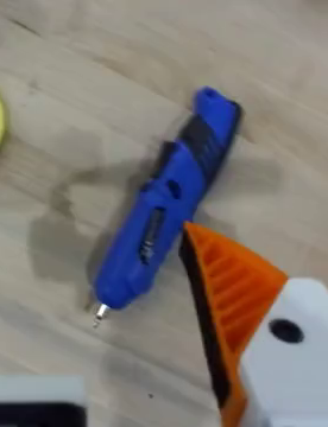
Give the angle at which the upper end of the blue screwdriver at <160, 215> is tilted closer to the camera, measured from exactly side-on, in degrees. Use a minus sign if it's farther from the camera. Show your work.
Ends: upper <231, 98>; lower <92, 325>
Axis, lower to upper (right, down, forward): x=0.51, y=-0.86, z=0.06
Result: -3

